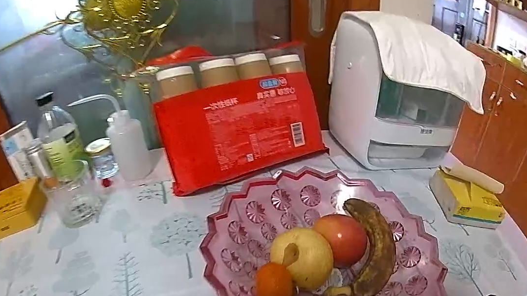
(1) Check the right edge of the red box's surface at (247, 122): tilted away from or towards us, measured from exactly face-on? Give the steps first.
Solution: Normal (right, down, forward): [0.51, 0.08, -0.86]
Result: Away
